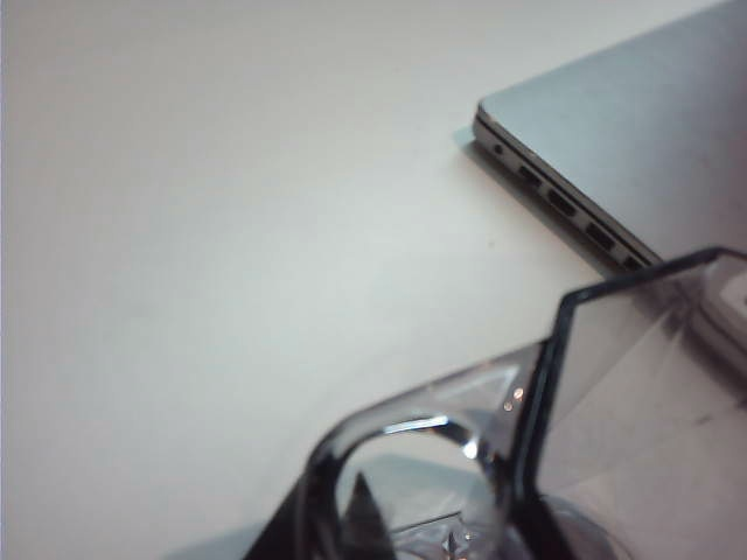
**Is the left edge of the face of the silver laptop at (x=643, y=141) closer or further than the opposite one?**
closer

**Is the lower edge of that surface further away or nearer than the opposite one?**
nearer

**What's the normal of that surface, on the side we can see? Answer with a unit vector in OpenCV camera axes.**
[0.18, -0.58, -0.80]

